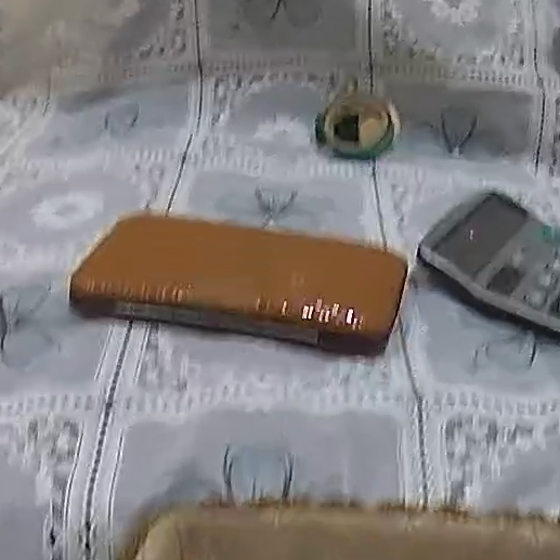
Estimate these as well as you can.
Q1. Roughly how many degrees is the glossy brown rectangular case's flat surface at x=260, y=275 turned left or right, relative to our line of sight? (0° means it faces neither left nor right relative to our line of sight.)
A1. right by 4 degrees

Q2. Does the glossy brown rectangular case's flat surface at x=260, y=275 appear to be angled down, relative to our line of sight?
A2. no

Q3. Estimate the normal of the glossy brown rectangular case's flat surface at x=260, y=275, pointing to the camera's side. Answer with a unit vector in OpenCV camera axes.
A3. [0.05, -0.83, -0.56]

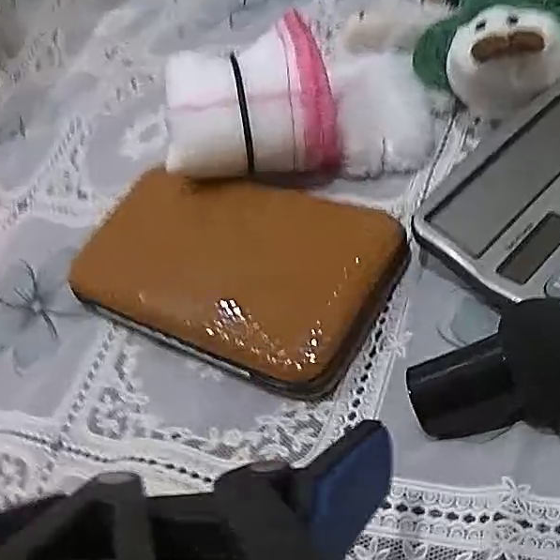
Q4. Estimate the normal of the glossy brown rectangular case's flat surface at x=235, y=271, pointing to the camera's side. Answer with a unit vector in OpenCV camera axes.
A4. [-0.37, -0.60, -0.71]

